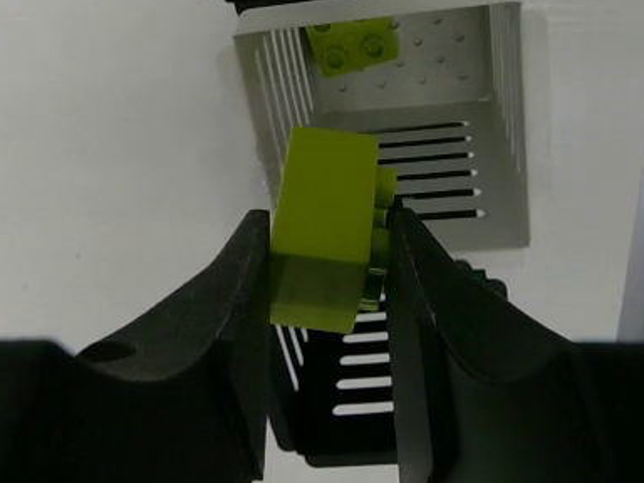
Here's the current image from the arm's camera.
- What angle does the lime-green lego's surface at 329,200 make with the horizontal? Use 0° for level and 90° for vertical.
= 52°
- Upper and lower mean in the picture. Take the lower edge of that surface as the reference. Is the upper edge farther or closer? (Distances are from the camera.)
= Farther
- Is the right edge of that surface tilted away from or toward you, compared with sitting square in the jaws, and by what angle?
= Away by 2°
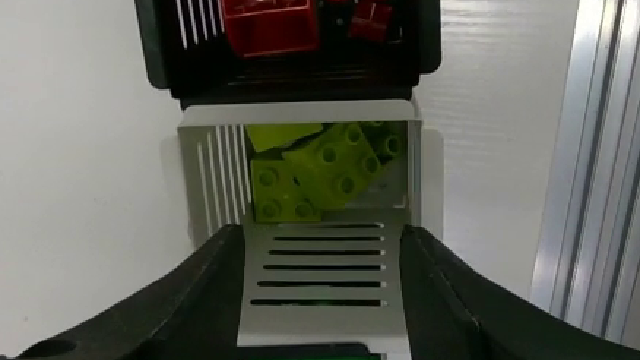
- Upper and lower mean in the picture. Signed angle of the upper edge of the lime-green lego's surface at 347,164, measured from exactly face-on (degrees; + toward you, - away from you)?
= 3
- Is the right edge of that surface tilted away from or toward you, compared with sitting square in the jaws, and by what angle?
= Away by 30°
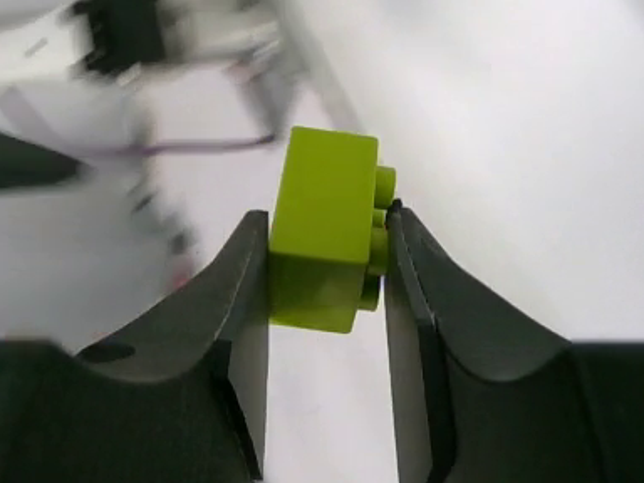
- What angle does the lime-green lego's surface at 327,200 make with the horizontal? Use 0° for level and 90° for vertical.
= 77°
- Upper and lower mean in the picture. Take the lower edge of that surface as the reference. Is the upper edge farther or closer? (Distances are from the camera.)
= Farther
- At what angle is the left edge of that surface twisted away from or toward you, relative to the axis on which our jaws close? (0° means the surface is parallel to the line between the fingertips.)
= Toward by 1°
